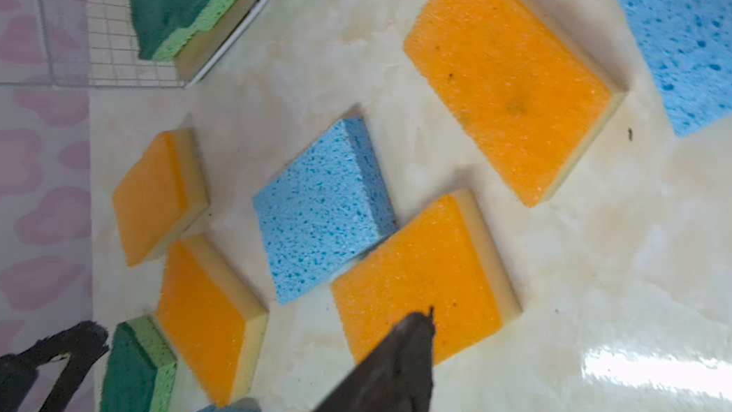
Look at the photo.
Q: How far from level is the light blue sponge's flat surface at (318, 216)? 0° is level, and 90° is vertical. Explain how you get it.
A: Normal (right, down, forward): [-0.80, 0.17, -0.57]
Up: [-0.80, 0.16, -0.57]
Result: 0°
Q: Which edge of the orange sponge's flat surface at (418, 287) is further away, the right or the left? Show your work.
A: Normal (right, down, forward): [-0.81, 0.17, -0.57]
Result: the left edge
